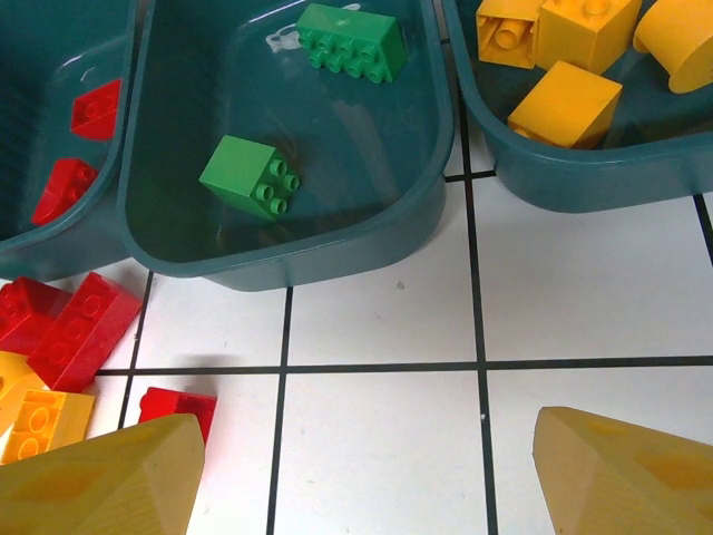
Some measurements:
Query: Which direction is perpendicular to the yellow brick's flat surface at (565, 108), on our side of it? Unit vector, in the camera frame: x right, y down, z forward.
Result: [-0.31, -0.32, -0.90]
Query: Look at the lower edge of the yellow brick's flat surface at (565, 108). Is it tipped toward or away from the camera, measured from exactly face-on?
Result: Toward the camera
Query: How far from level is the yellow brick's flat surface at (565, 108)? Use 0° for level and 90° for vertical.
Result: 1°
